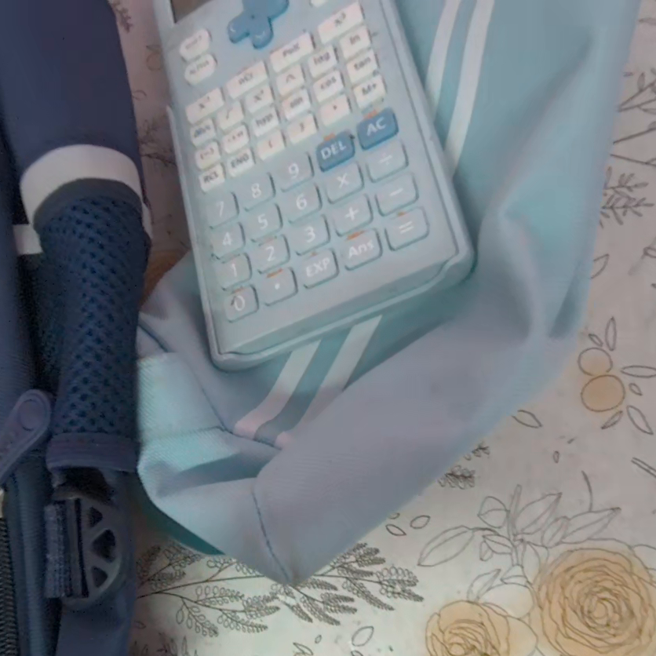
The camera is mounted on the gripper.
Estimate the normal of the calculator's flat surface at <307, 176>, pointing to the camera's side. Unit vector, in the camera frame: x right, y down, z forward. (-0.26, -0.34, -0.91)
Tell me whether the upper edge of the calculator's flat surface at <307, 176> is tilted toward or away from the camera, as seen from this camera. away
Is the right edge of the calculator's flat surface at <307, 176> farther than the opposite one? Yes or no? no
